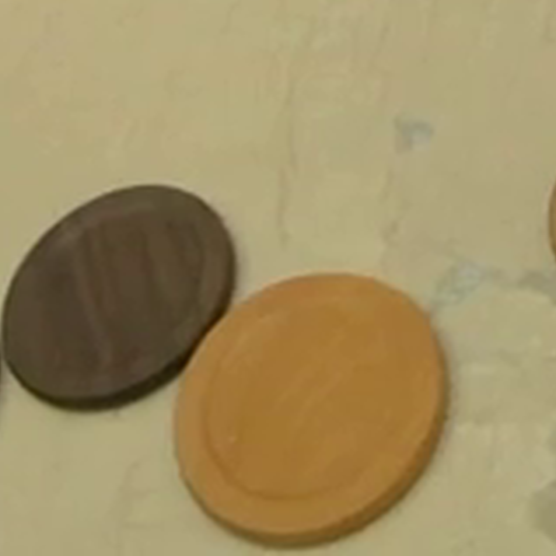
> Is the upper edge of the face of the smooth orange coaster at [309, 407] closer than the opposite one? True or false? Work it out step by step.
Normal (right, down, forward): x=-0.33, y=-0.57, z=-0.76
Result: false
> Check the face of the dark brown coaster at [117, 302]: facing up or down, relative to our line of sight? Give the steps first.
Normal (right, down, forward): x=-0.33, y=-0.57, z=-0.75
Result: up
